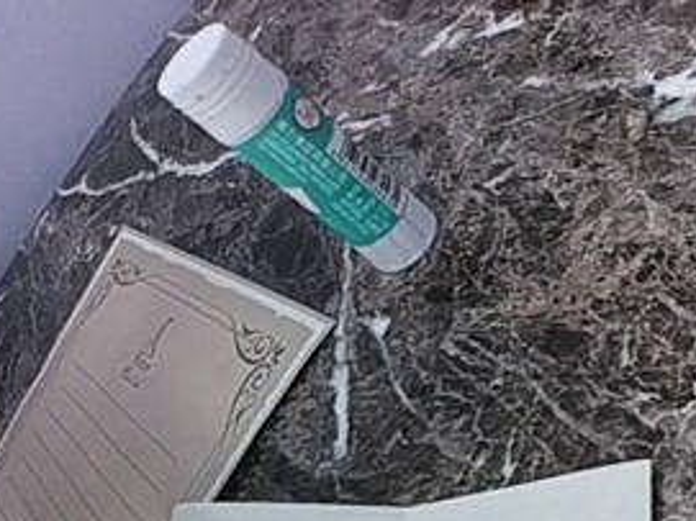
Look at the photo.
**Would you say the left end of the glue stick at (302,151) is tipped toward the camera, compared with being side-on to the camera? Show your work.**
Ends: left (180,48); right (419,258)
Axis, right to left (right, down, forward): (-0.63, -0.55, -0.55)
Result: yes

